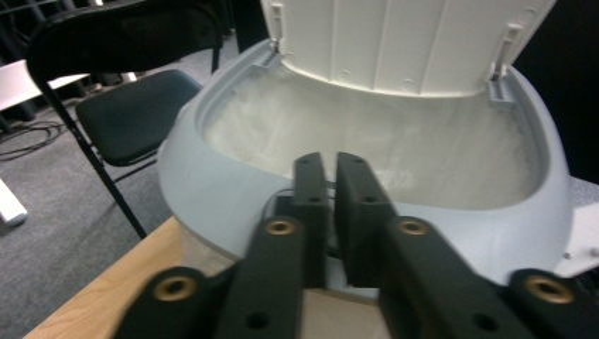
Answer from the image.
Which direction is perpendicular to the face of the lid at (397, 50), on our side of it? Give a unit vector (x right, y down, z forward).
x=-0.33, y=0.67, z=-0.66
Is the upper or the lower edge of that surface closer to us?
upper
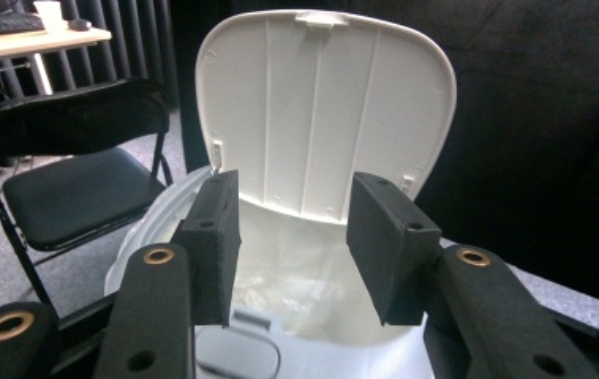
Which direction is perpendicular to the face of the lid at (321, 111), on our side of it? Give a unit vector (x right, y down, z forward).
x=-0.23, y=0.57, z=-0.79
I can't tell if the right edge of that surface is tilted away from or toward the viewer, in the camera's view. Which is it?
toward
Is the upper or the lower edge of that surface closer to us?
upper
